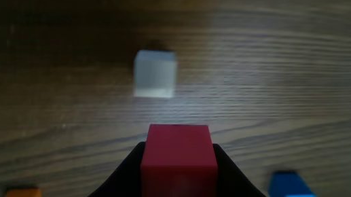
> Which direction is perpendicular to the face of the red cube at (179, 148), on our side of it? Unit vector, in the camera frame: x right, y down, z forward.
[0.03, -0.90, -0.44]
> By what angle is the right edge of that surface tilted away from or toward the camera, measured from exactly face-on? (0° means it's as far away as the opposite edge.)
away by 3 deg
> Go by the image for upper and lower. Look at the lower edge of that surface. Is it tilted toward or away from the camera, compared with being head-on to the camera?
toward
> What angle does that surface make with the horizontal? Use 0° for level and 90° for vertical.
87 deg
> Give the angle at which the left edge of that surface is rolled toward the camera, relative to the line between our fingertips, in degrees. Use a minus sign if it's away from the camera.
2
